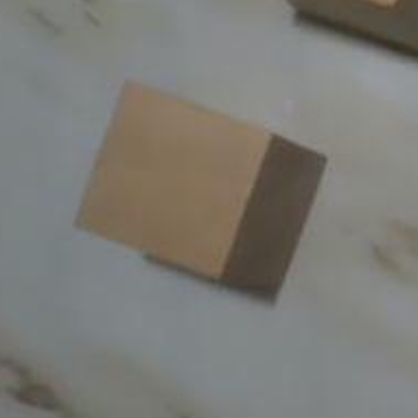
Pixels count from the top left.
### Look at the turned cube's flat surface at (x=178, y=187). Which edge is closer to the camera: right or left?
Right.

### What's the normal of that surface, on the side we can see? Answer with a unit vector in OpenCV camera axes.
[-0.44, -0.09, -0.89]

